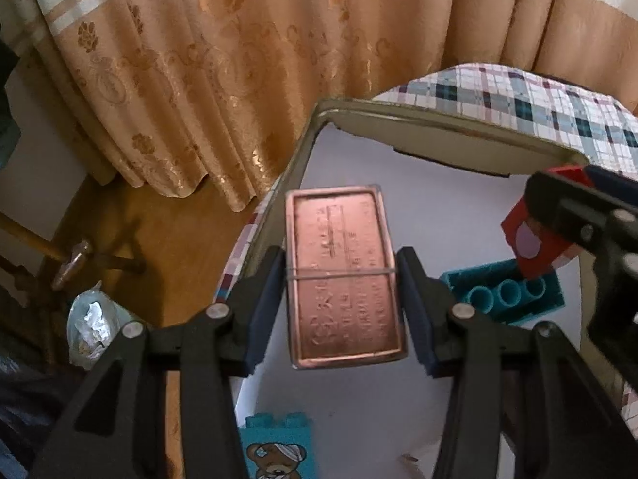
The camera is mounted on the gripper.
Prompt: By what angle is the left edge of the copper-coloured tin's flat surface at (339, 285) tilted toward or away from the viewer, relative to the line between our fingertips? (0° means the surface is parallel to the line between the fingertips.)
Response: 1 degree toward

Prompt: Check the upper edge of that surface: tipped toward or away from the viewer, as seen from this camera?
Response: away

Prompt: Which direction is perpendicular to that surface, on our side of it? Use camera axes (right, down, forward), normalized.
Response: (-0.03, -0.39, -0.92)

